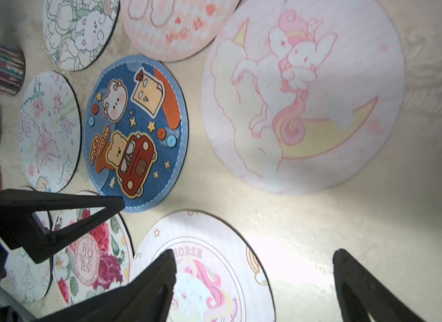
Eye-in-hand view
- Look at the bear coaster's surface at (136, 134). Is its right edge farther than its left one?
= no
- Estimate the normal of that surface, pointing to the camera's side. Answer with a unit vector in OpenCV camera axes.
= (-0.50, 0.01, -0.87)
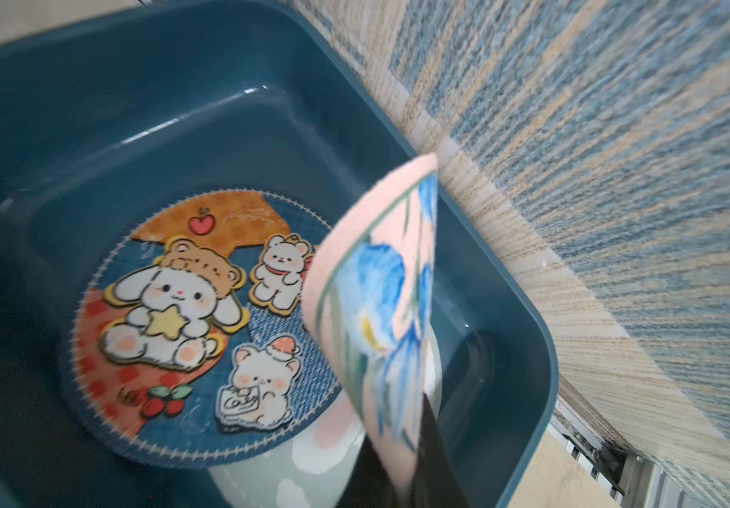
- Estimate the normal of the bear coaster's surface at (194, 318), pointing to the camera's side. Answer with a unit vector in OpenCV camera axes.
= (0.21, -0.30, -0.93)
